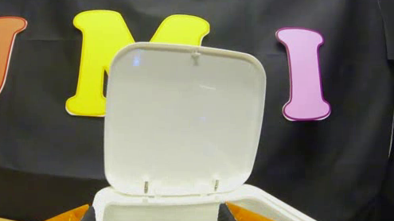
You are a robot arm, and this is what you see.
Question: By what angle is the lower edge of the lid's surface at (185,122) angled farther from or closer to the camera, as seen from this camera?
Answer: Farther by 11°.

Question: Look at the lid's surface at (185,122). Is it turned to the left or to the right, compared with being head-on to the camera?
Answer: Right.

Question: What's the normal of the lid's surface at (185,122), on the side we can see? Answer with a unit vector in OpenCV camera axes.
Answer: (0.25, 0.13, -0.96)

